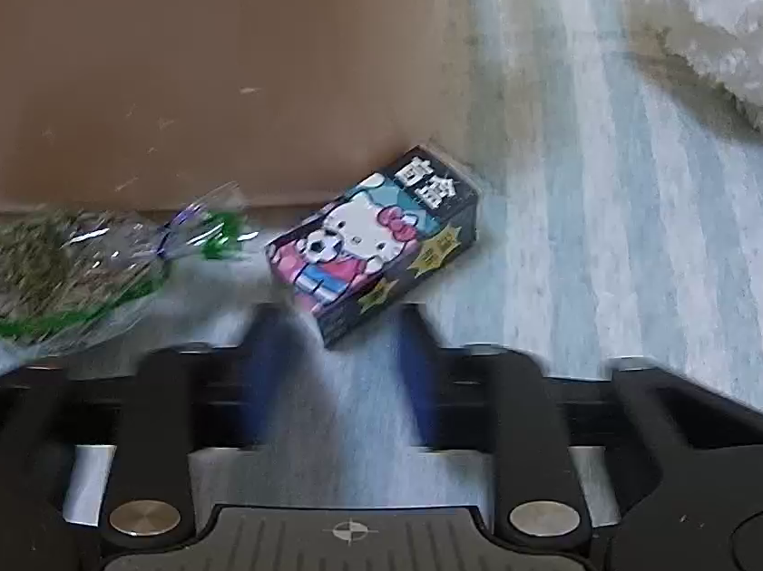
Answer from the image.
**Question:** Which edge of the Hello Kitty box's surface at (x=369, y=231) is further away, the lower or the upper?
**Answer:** Upper.

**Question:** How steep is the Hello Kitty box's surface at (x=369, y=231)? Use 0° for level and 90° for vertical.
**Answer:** 7°.

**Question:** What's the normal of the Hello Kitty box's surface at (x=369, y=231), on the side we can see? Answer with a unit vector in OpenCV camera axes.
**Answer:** [-0.02, -0.42, -0.91]

